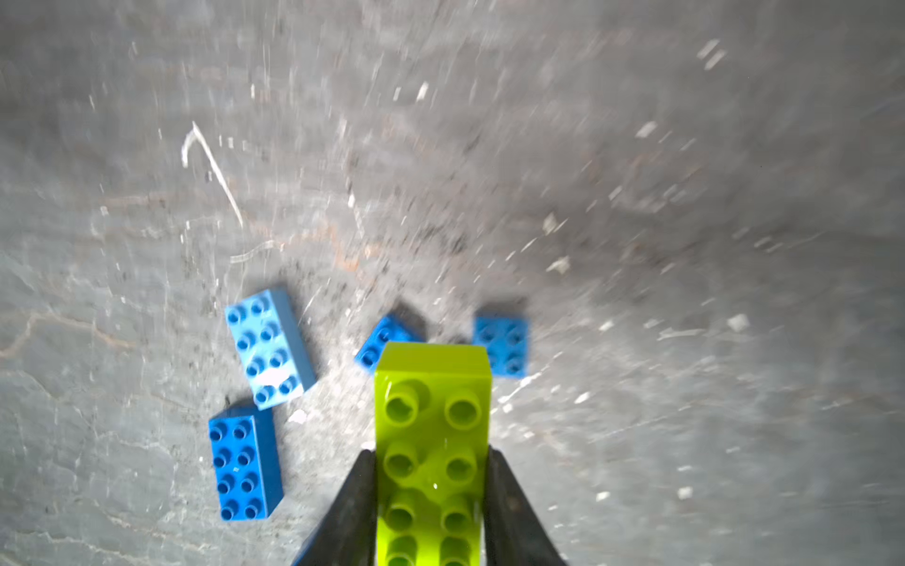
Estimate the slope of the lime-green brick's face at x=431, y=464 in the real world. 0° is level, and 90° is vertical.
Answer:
6 degrees
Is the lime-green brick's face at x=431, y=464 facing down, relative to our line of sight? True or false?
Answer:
true
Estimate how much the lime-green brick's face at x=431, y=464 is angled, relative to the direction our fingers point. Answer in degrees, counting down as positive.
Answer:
-19
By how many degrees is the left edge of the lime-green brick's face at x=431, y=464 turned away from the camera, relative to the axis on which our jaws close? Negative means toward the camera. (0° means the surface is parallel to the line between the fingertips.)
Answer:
0
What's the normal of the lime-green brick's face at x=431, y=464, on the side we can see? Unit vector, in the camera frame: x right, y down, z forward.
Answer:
[0.04, 0.13, -0.99]
